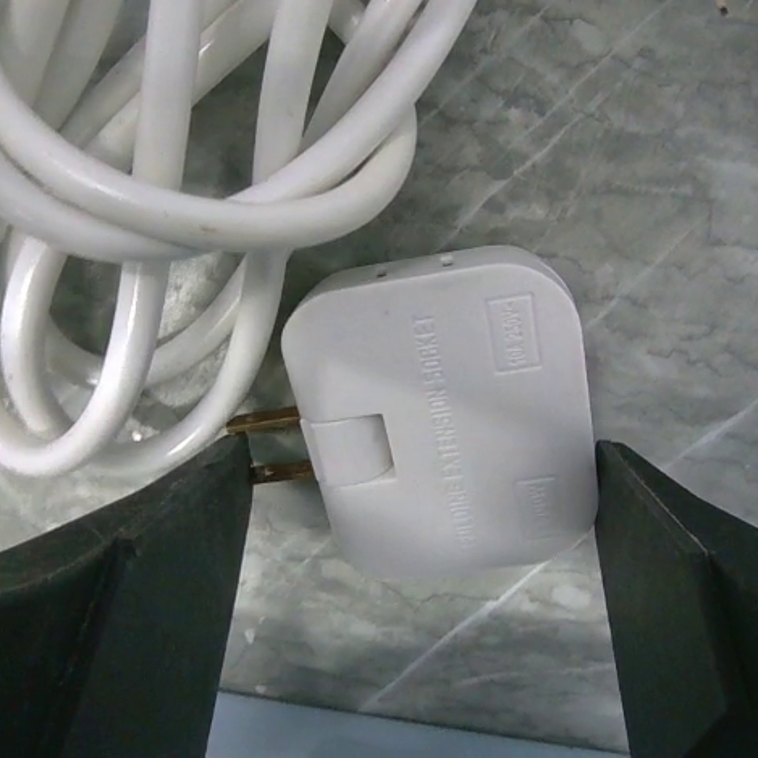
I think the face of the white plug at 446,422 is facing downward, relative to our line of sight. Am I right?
yes

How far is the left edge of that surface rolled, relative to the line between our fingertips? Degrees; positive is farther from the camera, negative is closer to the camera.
1

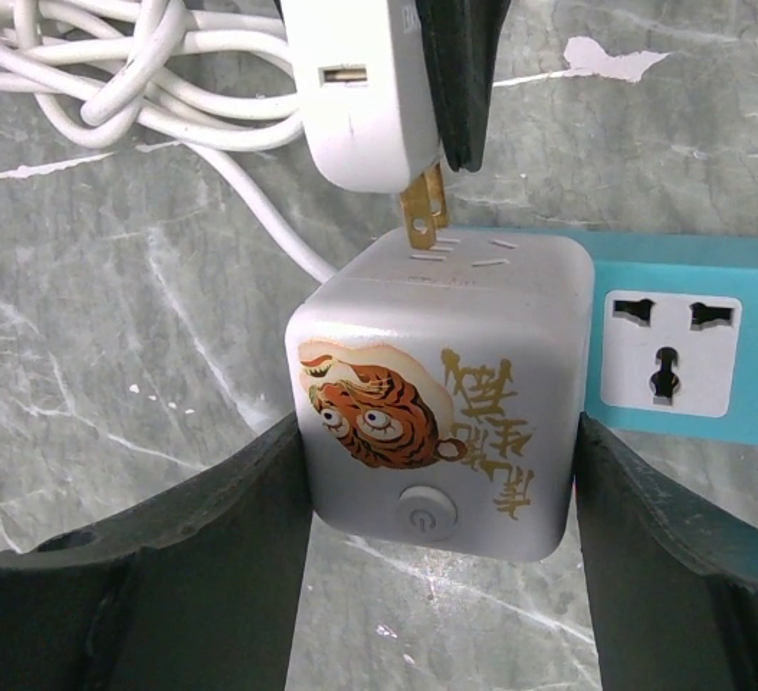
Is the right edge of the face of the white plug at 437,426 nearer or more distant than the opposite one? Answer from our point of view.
nearer

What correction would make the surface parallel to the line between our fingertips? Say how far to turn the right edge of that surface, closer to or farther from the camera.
turn it farther from the camera by 11°

